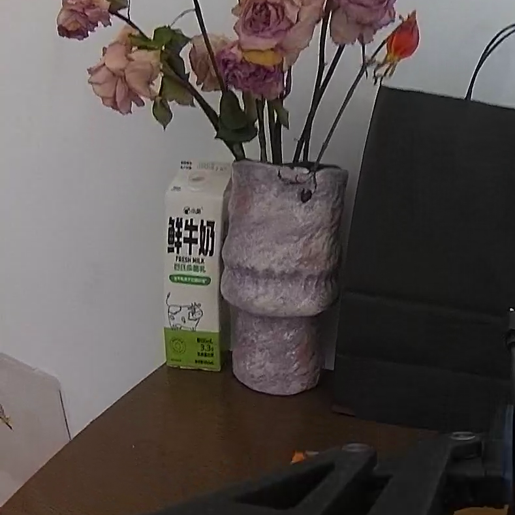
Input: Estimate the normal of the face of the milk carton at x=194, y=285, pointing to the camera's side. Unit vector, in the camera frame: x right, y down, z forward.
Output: x=-0.16, y=0.19, z=-0.97
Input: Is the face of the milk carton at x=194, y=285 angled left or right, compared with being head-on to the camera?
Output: left
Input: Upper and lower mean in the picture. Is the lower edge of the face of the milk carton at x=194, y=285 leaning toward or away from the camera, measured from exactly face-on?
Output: away from the camera
